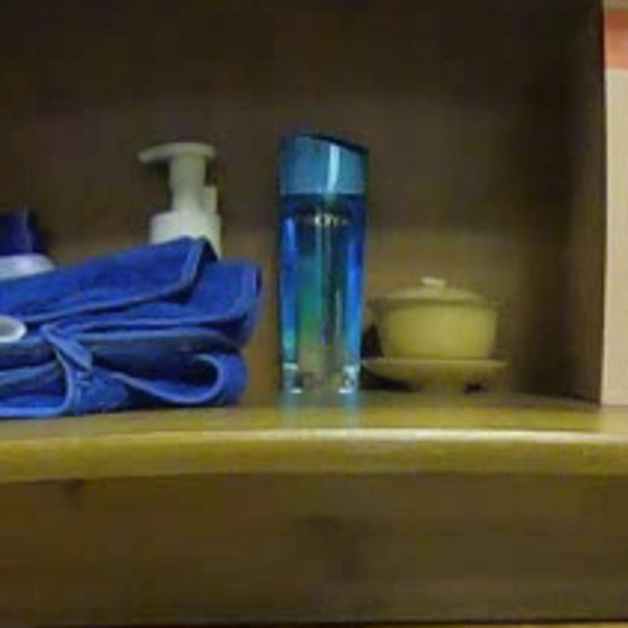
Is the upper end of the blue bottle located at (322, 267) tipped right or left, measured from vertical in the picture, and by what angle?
0°
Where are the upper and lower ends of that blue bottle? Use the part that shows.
(323, 132) and (322, 403)
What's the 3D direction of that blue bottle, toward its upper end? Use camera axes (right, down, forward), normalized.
[-0.01, -1.00, -0.03]
